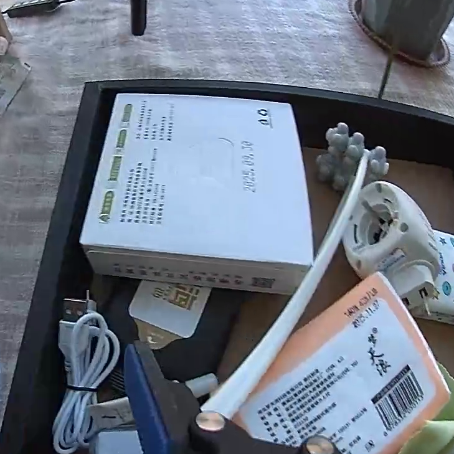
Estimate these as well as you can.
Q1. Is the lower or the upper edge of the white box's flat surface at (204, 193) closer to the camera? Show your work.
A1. Normal (right, down, forward): (0.11, -0.53, -0.84)
Result: The lower edge

